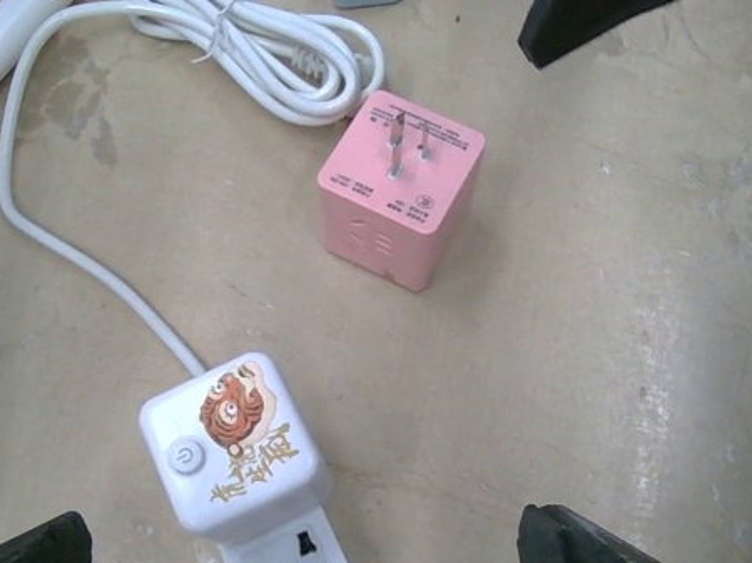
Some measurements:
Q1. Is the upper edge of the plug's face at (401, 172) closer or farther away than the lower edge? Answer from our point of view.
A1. Farther away.

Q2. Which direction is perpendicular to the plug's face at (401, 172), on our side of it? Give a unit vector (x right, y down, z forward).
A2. [0.01, -0.44, -0.90]

